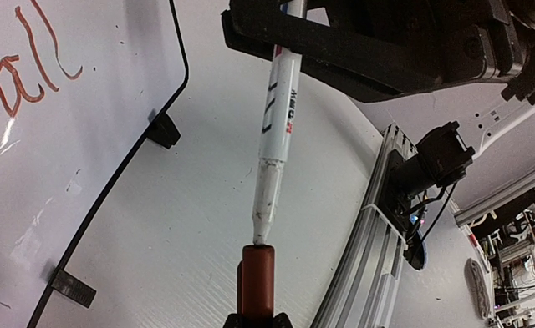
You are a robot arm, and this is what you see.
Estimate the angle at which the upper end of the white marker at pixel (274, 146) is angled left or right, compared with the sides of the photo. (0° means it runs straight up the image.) right by 8°
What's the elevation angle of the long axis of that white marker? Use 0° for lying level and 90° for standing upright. 38°
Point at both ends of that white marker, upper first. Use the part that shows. (288, 47) and (259, 244)
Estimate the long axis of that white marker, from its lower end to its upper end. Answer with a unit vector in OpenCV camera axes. [0.15, -0.99, -0.03]
